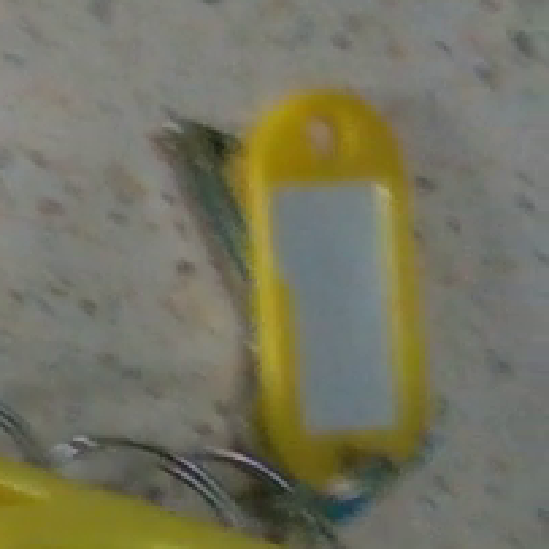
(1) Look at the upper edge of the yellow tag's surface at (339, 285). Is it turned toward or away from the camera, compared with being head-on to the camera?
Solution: toward the camera
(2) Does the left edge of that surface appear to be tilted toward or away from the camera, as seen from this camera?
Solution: toward the camera
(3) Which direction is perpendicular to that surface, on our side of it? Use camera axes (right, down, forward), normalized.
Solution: x=0.62, y=0.12, z=-0.78
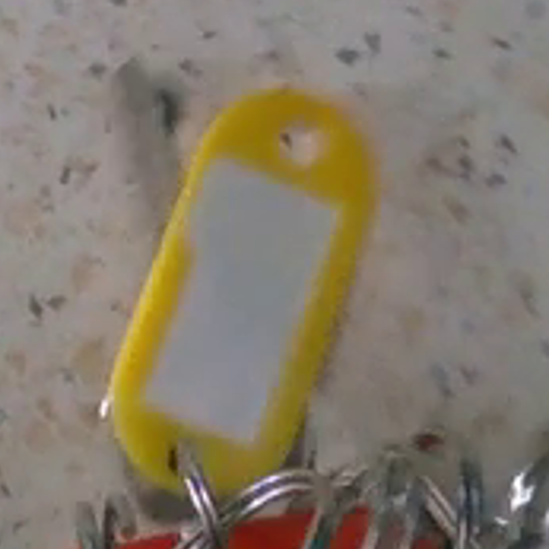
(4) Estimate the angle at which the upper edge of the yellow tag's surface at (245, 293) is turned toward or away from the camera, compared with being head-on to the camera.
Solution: away from the camera by 3 degrees
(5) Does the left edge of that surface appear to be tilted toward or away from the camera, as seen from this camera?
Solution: toward the camera
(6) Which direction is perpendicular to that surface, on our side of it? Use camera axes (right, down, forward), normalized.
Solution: x=0.16, y=-0.07, z=-0.98
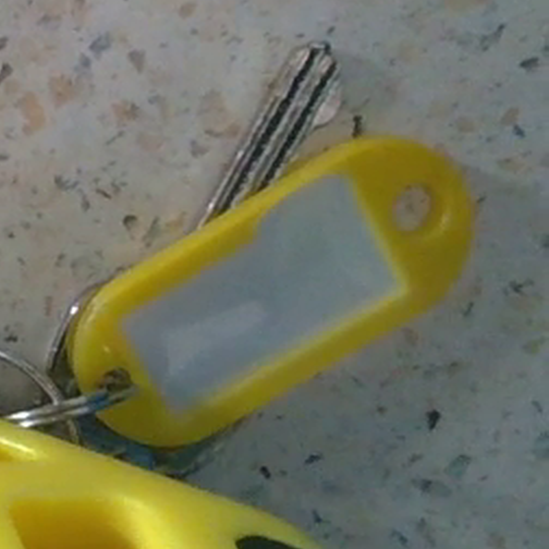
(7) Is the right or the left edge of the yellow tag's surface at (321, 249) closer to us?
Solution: the left edge
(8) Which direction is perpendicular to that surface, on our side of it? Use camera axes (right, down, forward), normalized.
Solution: x=0.38, y=0.26, z=-0.89
